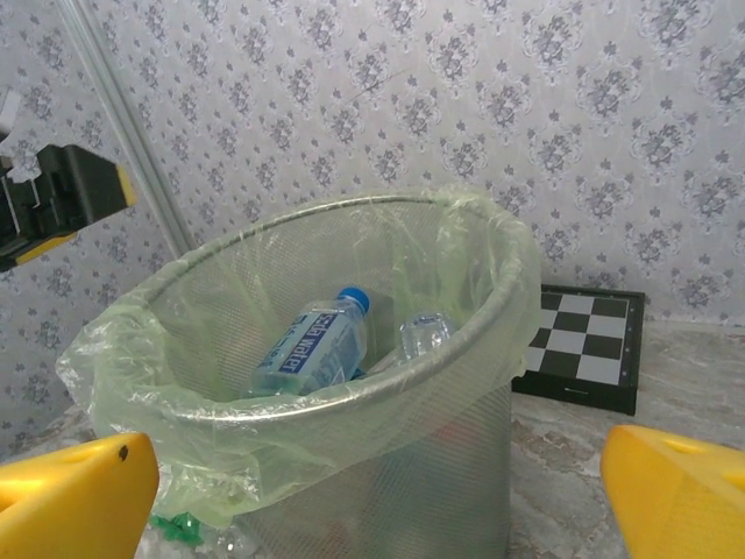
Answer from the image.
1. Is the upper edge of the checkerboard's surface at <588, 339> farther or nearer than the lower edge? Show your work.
Normal (right, down, forward): (-0.21, -0.84, -0.49)
Result: Farther
